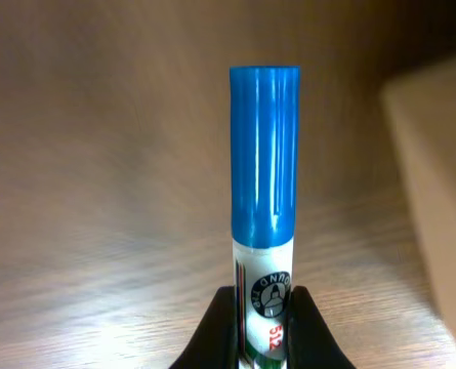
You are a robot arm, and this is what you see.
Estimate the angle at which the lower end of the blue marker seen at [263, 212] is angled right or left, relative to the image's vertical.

left by 1°

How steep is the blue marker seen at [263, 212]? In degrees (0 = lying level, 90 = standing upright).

2°

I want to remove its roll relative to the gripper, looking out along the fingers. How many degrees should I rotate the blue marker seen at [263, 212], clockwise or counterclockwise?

0°

